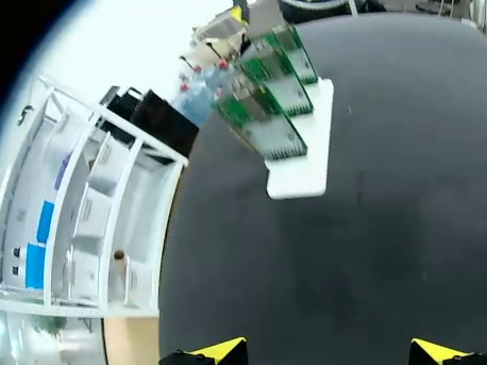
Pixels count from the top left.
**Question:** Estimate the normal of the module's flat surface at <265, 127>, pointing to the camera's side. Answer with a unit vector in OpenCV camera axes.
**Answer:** [-0.13, 0.85, -0.51]

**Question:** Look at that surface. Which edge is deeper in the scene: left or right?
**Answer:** Left

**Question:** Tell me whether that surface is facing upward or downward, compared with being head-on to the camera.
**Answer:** Down

